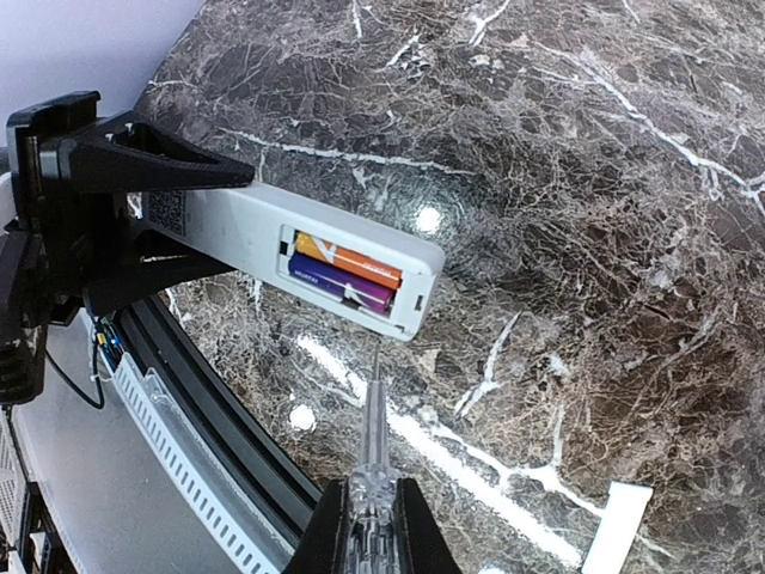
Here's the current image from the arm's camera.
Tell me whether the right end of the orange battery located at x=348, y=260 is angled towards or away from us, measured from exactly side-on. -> Towards.
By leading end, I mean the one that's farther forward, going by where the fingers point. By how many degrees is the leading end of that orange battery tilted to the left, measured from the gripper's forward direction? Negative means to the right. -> 68
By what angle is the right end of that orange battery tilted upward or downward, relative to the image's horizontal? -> 21 deg down.
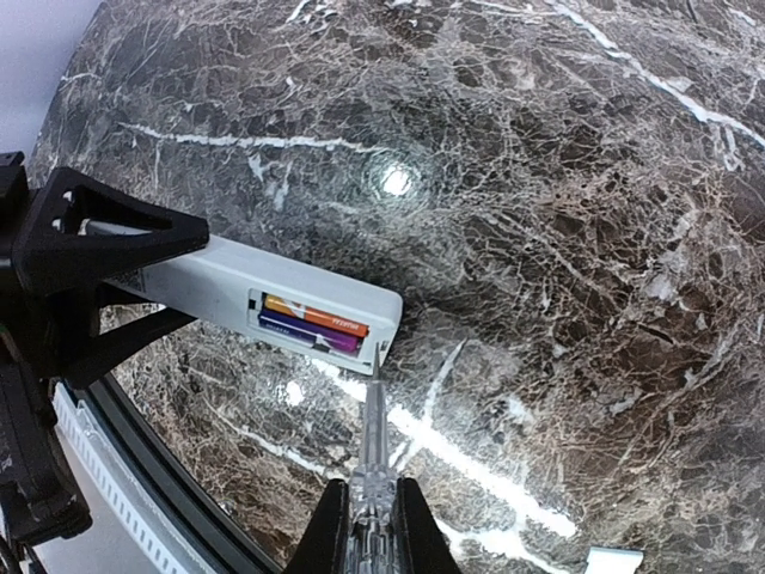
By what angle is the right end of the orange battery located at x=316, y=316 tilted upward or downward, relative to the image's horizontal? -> 18 deg down.
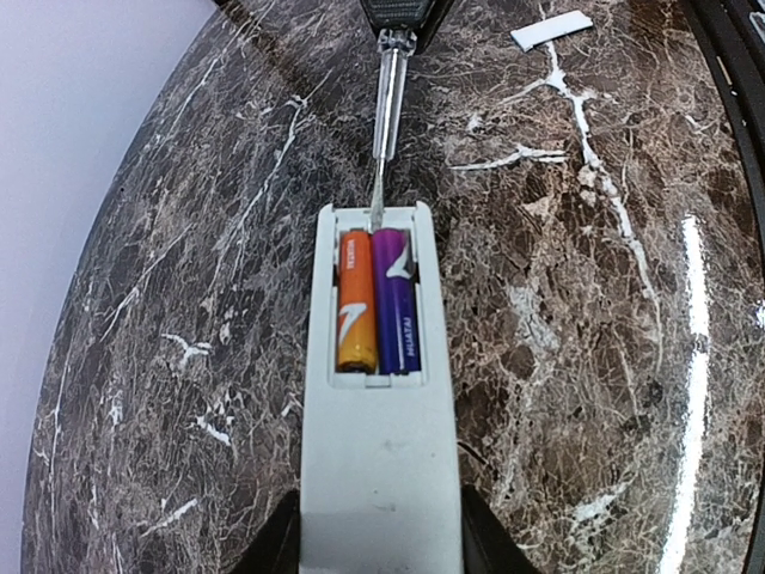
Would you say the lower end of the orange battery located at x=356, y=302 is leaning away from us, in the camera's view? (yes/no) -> No.
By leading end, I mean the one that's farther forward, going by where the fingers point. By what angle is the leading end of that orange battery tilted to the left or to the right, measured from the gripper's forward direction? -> 1 deg left.
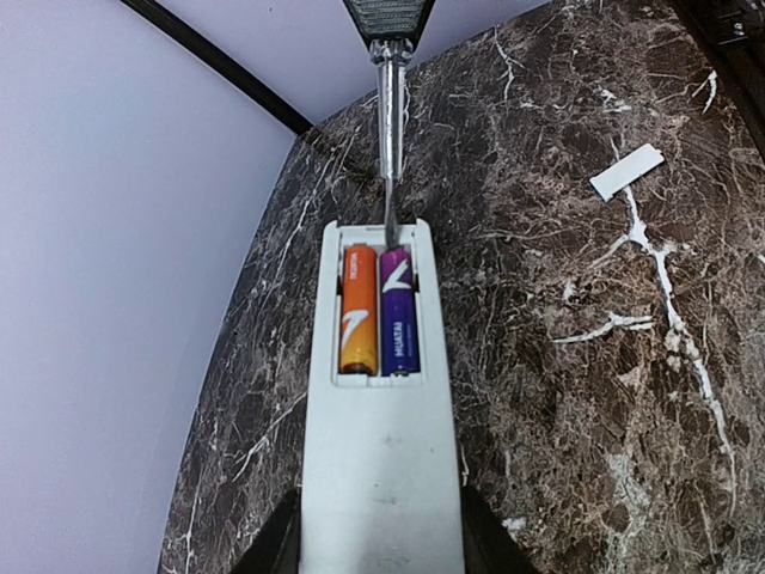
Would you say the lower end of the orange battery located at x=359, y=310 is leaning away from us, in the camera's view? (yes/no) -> No.
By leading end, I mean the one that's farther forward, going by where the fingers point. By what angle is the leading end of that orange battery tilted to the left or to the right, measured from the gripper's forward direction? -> 2 deg left.
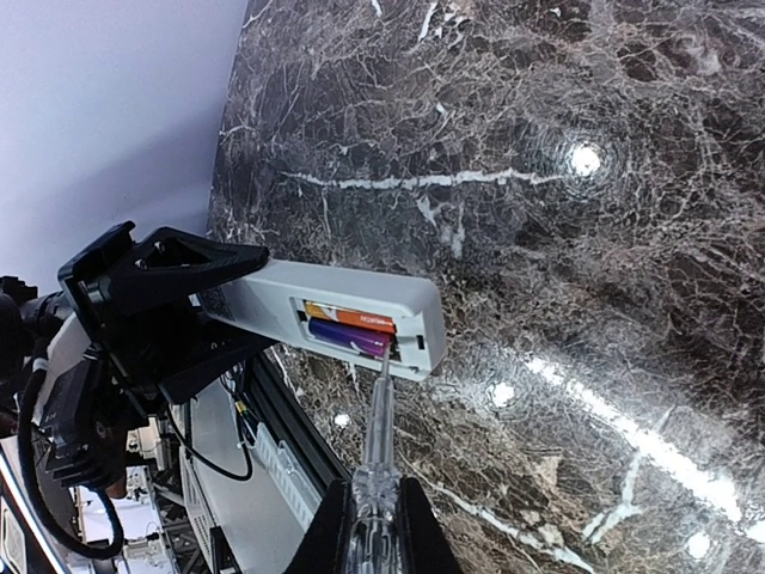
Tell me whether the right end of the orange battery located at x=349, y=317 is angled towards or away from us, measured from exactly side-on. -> Towards.
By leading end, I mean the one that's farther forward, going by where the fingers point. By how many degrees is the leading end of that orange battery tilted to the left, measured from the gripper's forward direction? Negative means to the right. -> 56
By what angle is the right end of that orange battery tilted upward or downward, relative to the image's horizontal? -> 11 deg down.
